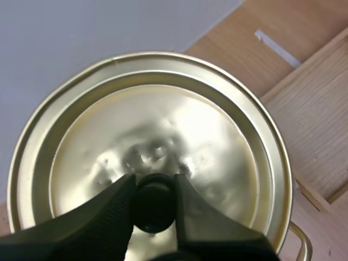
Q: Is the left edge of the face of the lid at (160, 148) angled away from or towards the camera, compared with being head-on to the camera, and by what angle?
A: 5 degrees away from the camera.
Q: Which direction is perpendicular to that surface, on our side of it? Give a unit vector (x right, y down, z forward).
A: [-0.02, -0.08, -1.00]
